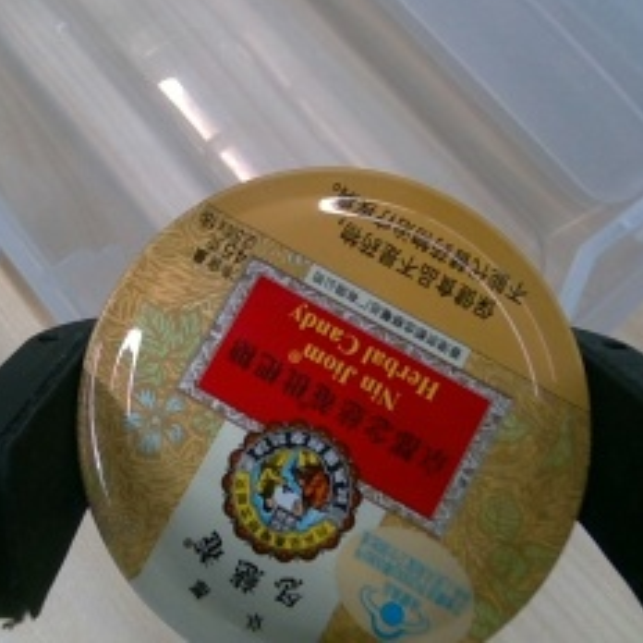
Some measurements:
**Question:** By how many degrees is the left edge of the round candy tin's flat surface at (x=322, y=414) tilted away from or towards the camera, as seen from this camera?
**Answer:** 5 degrees towards

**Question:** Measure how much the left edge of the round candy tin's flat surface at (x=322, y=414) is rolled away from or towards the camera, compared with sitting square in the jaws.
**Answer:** 2 degrees away

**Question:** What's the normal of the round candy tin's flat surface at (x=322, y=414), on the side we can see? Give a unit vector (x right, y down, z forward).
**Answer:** [0.08, -0.06, -0.99]

